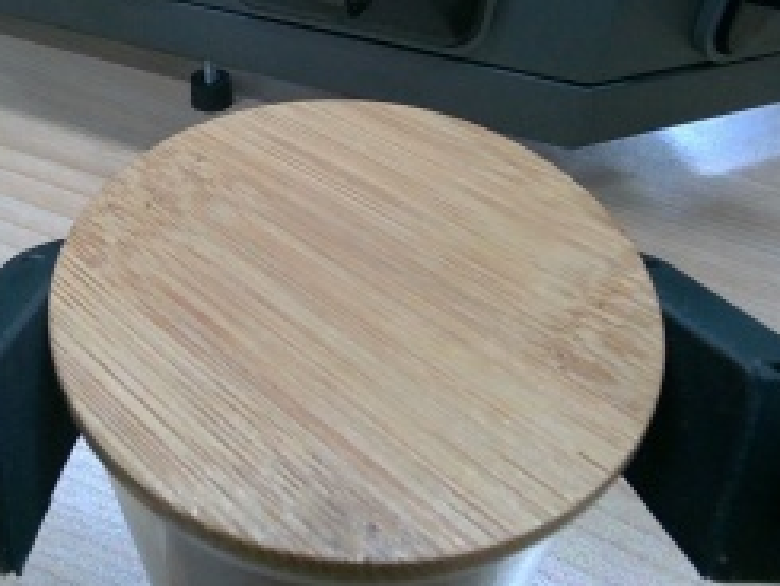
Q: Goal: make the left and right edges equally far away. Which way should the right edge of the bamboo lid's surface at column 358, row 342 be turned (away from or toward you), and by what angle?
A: Turn it 6° toward me
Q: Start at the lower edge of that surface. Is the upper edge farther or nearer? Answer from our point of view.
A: Farther
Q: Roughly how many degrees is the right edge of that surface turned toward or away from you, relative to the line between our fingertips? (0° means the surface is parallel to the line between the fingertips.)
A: 2° toward
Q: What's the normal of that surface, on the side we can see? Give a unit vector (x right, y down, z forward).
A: [0.11, -0.66, -0.74]
